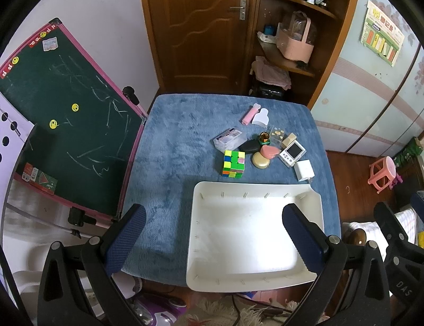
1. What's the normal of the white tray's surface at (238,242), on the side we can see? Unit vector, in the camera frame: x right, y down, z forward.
(0.01, -0.46, -0.89)
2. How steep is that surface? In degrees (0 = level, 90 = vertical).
0°
